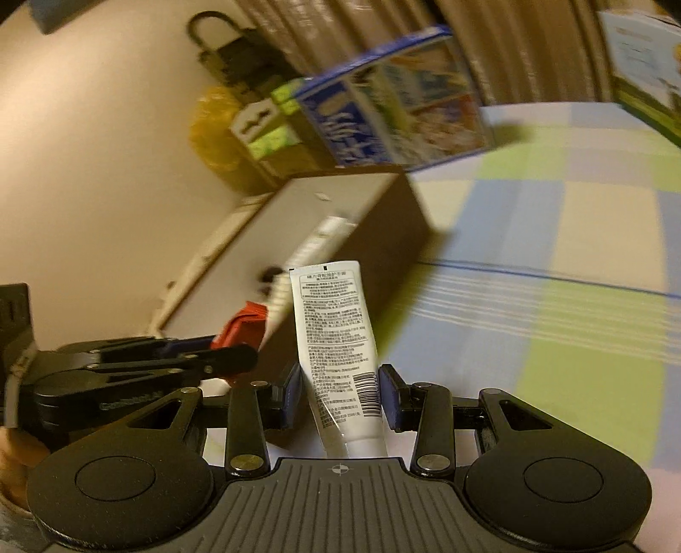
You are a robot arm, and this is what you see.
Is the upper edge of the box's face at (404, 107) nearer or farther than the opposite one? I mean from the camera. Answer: nearer
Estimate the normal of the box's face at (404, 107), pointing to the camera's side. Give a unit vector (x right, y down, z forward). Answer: [-0.17, 0.78, -0.60]
